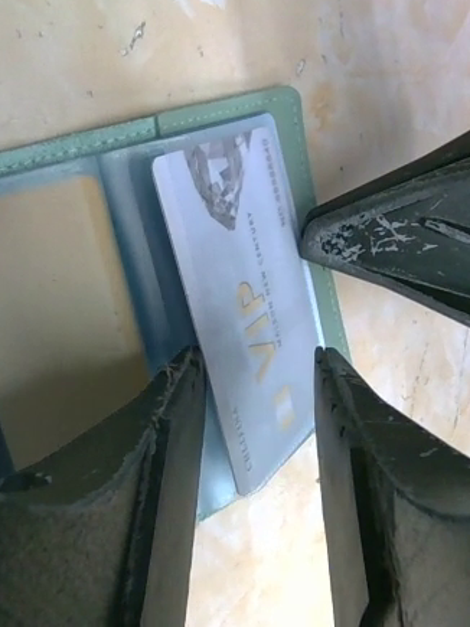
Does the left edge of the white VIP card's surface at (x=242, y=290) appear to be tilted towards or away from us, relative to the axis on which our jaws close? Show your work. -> Normal (right, down, forward): [0.71, 0.06, -0.70]
Line between the fingertips: [1.00, 0.00, -0.04]
Result: towards
